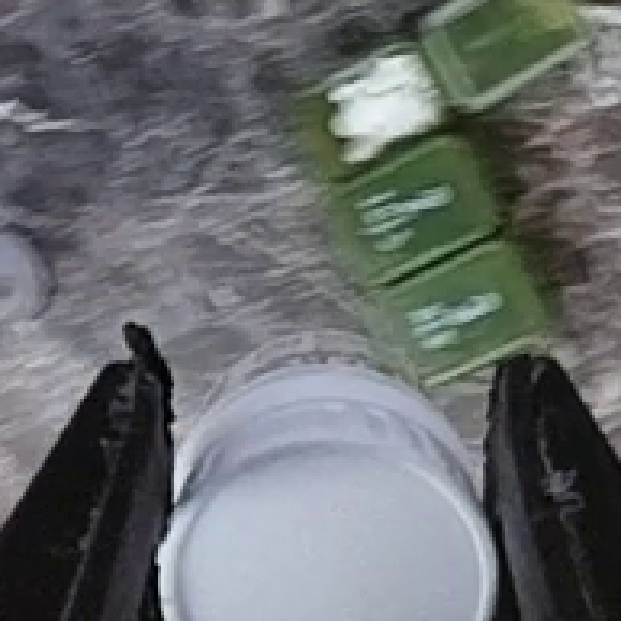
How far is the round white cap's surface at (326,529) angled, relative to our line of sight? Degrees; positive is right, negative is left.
1
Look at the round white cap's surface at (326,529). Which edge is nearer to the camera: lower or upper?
Upper.
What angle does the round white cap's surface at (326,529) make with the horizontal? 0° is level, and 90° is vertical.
25°.
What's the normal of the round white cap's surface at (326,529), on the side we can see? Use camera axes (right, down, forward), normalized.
(-0.01, 0.36, -0.93)
